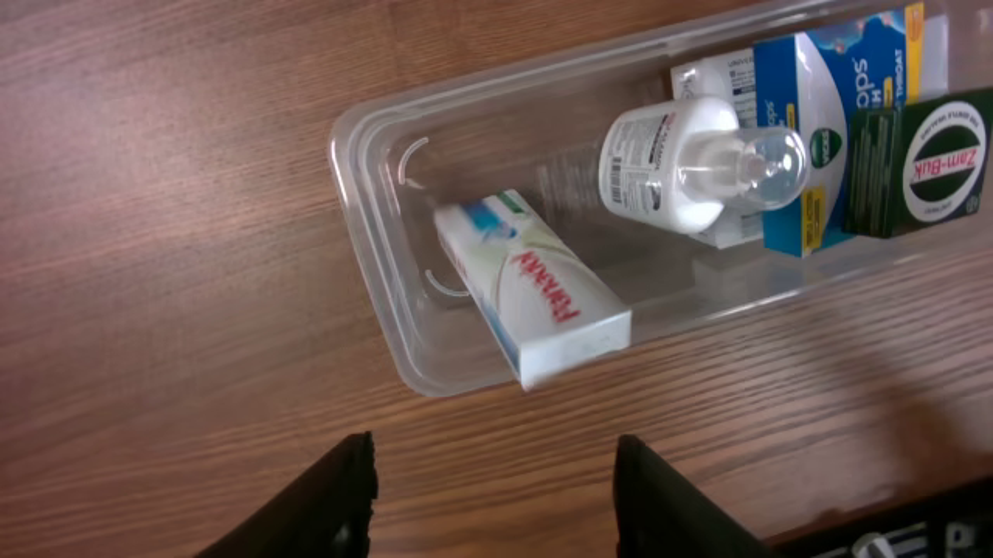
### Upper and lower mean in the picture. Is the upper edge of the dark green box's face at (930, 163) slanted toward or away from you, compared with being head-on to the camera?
Toward me

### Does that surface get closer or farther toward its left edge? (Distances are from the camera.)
Closer

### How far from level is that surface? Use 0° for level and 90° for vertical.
11 degrees

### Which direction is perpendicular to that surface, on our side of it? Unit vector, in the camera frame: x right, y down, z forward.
(0.30, 0.26, -0.92)

